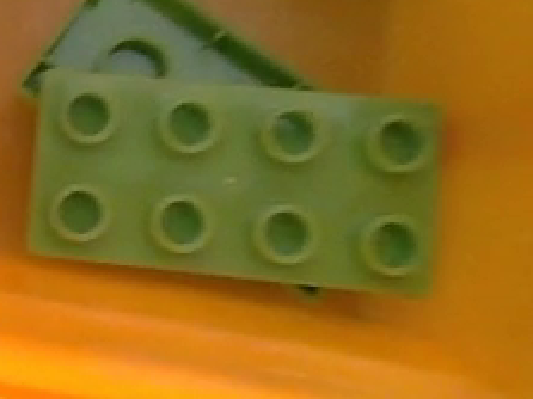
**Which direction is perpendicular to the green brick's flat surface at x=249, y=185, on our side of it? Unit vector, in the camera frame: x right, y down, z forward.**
(0.25, -0.05, -0.97)

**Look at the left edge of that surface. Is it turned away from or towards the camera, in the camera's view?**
towards the camera

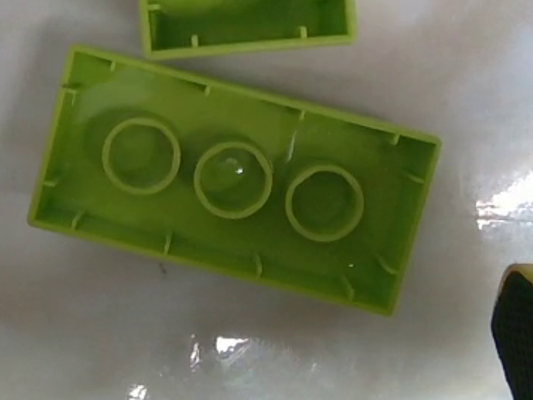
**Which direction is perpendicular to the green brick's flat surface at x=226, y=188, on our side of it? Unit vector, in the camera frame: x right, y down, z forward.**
(0.10, 0.24, -0.96)

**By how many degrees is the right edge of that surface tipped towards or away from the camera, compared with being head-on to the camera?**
away from the camera by 2°

